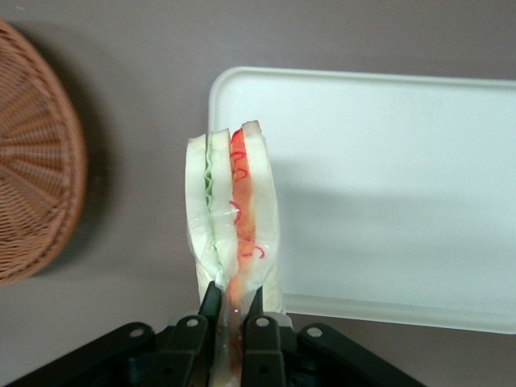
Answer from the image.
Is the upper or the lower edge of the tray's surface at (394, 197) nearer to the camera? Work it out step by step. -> Normal (right, down, forward): [-0.09, 0.19, -0.98]
Result: upper
